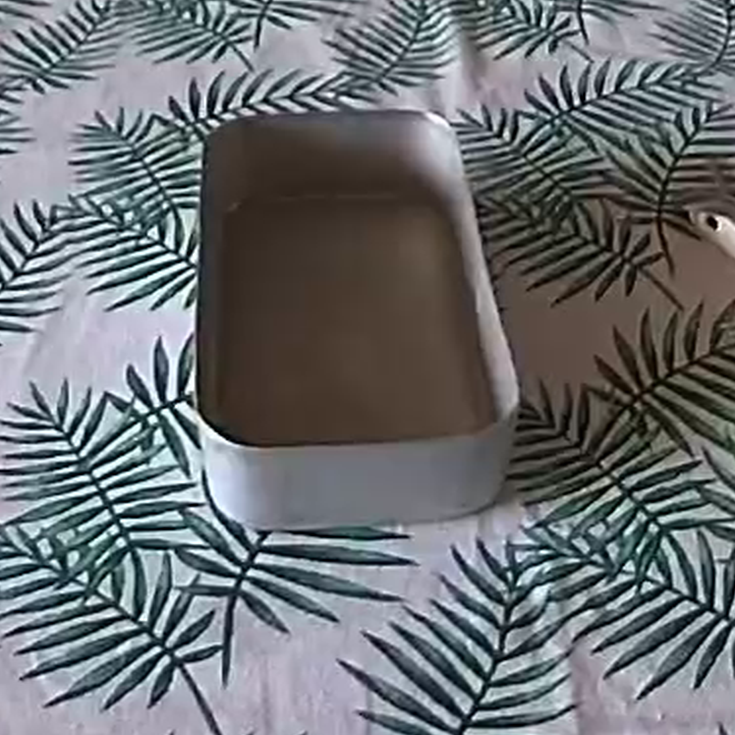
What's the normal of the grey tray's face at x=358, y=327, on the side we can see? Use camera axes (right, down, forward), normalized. x=0.03, y=-0.63, z=-0.77
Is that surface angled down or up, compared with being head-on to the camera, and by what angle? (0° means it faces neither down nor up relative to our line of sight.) 41° up.
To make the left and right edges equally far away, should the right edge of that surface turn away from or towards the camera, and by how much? Turn it 2° towards the camera.
